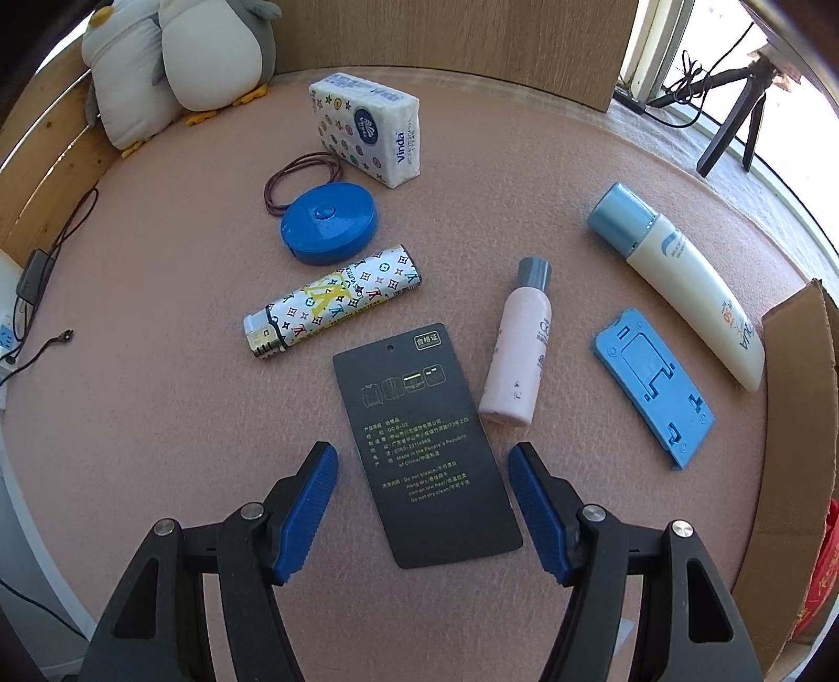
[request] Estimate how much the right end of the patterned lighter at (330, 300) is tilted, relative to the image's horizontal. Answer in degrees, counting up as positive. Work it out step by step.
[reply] Ends: right (414, 261); left (248, 343)
Result: 26
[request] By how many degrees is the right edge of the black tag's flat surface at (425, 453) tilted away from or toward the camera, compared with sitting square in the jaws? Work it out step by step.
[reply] Normal (right, down, forward): (-0.04, -0.36, -0.93)
Line between the fingertips: (1.00, 0.00, 0.00)
Result: 2 degrees toward the camera
